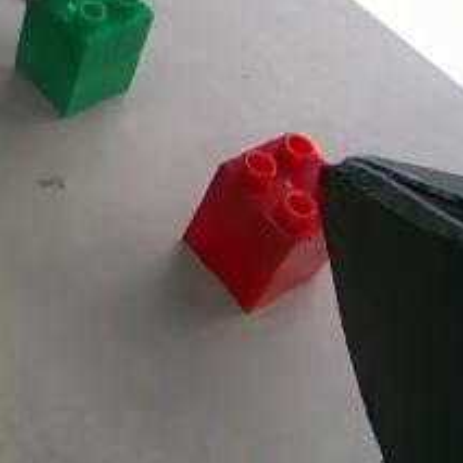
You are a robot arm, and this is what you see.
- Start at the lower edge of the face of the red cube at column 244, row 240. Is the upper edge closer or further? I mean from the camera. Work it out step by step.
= Normal (right, down, forward): (-0.69, 0.33, -0.65)
Result: Closer
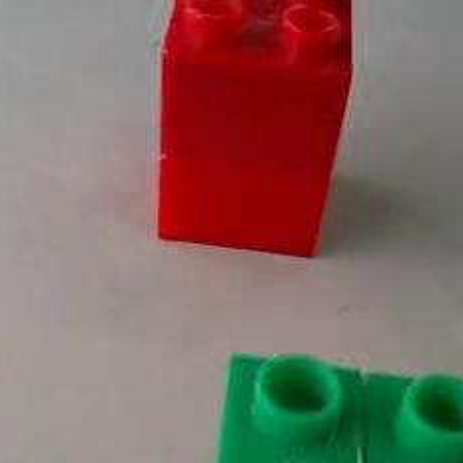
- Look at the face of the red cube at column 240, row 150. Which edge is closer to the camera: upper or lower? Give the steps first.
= Normal (right, down, forward): (-0.09, 0.59, -0.80)
Result: Upper
